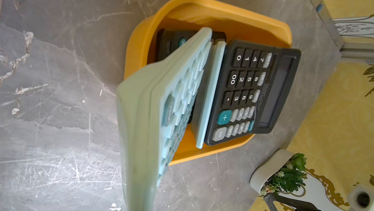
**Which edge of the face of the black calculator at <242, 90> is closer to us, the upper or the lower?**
upper

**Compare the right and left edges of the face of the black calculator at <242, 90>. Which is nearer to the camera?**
left

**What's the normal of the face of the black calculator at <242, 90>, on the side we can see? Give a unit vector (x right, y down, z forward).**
(0.71, 0.24, -0.67)

